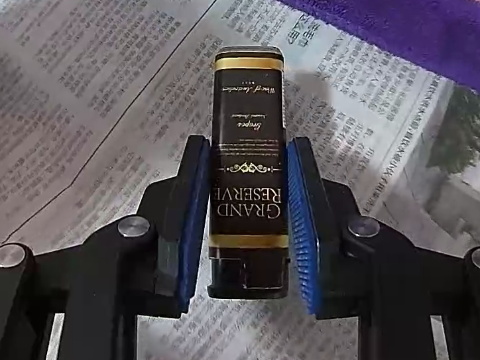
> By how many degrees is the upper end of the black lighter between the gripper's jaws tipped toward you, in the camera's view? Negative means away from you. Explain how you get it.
Ends: upper (250, 46); lower (246, 299)
Axis, lower to upper (right, down, forward): (0.02, -0.98, 0.17)
Result: -12
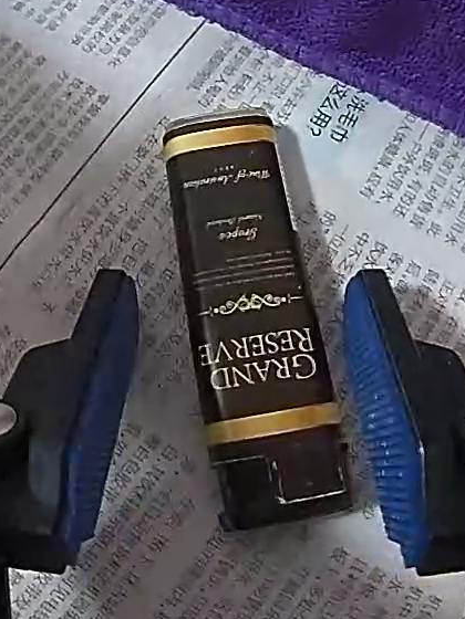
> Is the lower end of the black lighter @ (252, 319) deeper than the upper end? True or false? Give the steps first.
Ends: lower (296, 520); upper (211, 116)
Axis, upper to lower (right, down, forward): (0.19, 0.95, -0.24)
Result: false
